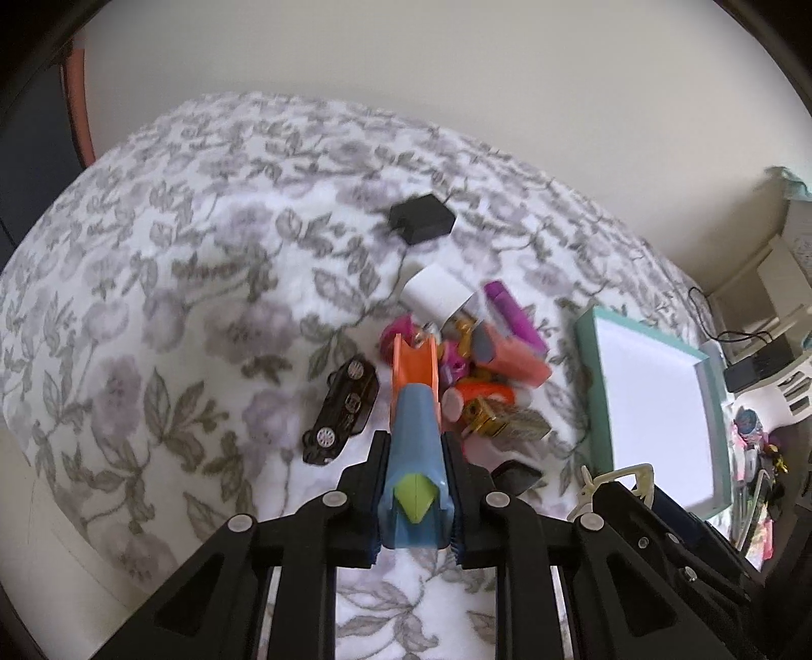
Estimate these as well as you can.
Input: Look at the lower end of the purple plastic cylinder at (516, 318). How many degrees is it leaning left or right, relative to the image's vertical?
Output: right by 38 degrees
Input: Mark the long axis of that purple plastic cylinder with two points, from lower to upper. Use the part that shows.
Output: (544, 355) and (487, 282)
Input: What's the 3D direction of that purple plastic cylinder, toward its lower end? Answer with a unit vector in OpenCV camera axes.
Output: (0.55, 0.77, -0.31)
